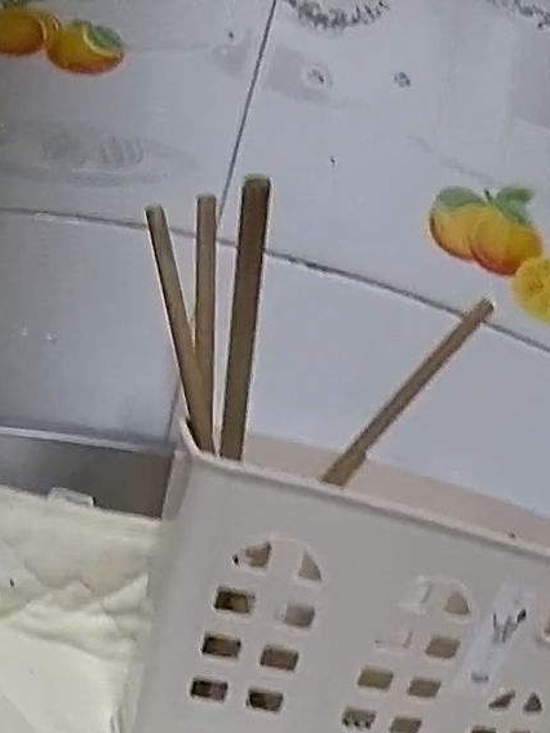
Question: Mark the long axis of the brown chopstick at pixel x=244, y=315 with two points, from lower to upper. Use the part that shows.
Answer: x=230, y=458 and x=256, y=175

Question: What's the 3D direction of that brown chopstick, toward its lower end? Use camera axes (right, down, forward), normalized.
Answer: (-0.12, 0.85, 0.51)

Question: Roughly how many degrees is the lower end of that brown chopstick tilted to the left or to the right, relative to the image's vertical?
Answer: 5 deg left

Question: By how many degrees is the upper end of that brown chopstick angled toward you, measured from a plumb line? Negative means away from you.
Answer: 25

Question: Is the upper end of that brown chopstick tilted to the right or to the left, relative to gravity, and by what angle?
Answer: 8 deg left

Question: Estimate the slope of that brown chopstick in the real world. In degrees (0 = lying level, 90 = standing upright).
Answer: 64 deg

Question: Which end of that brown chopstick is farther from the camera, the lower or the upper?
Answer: lower

